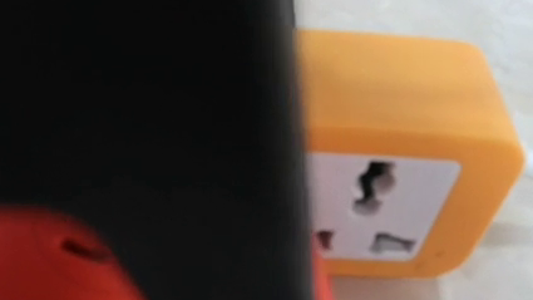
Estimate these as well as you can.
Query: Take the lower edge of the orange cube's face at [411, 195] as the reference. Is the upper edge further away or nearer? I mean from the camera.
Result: Nearer.
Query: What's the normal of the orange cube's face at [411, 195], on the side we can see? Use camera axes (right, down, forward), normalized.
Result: [0.07, 0.73, -0.68]
